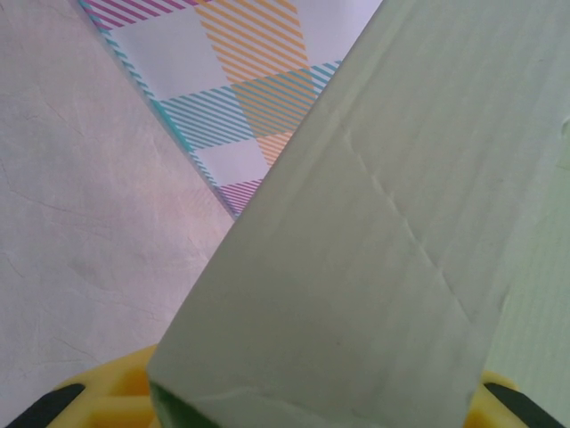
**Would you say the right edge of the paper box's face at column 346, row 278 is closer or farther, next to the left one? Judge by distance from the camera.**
farther

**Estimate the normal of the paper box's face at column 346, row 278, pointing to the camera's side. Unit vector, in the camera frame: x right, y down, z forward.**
[0.07, -0.25, -0.96]

